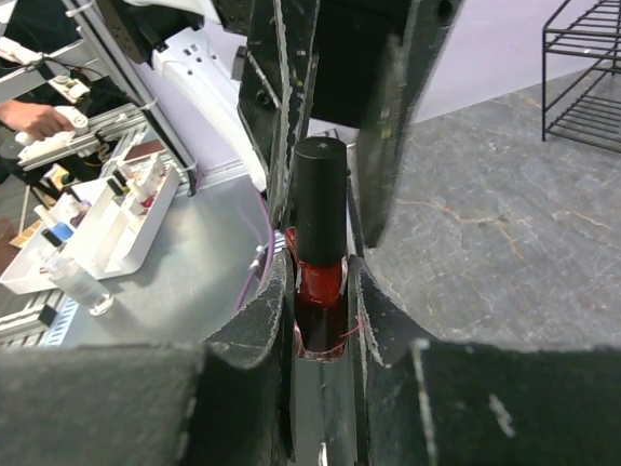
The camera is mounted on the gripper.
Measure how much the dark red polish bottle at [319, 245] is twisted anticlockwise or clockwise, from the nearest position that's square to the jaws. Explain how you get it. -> Ends: upper [317, 137]; lower [322, 357]
Axis, lower to upper (right, down, forward): [-0.03, -0.88, -0.47]
Fingers: [0.02, -0.80, 0.60]
Result: 0°
